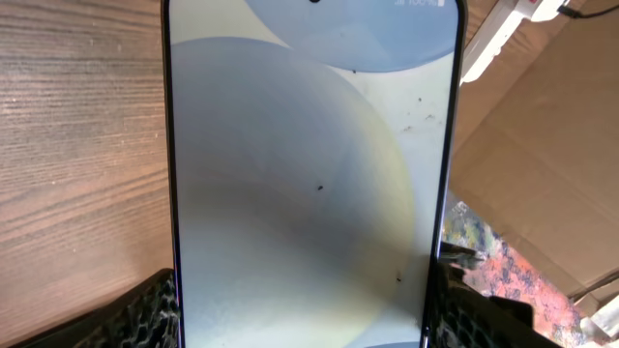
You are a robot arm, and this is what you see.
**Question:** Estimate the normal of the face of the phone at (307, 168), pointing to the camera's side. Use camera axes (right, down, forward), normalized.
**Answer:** (0.03, 0.25, -0.97)

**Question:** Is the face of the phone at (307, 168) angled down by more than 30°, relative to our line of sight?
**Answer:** no

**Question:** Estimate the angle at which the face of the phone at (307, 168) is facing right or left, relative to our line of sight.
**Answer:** 1° right

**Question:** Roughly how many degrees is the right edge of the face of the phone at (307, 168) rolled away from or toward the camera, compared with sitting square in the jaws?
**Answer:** 2° away

